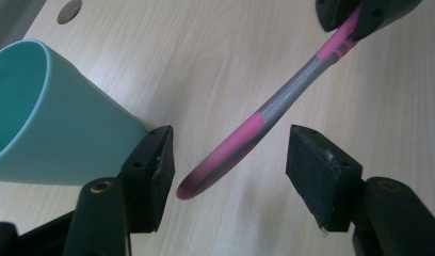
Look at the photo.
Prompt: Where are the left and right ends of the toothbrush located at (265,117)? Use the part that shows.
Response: (181,200) and (367,15)

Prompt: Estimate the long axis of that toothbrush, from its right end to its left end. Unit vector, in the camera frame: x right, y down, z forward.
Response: x=-0.71, y=0.71, z=-0.01

